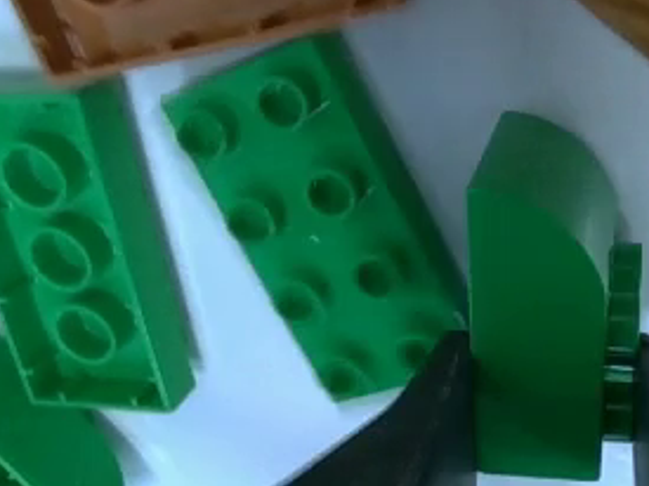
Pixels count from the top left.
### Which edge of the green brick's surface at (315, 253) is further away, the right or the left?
the left edge

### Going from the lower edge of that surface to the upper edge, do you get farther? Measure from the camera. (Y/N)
N

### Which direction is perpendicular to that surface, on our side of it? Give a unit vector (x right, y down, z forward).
x=-0.39, y=0.43, z=-0.81

